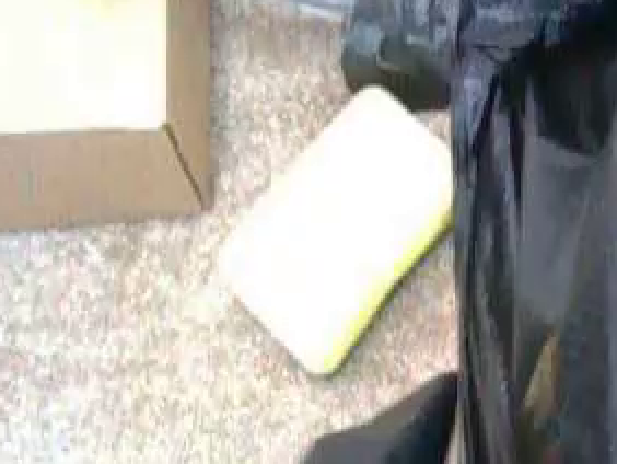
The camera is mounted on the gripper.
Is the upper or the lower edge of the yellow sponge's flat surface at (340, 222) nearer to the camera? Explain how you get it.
Normal (right, down, forward): x=-0.15, y=-0.41, z=-0.90
Result: the lower edge

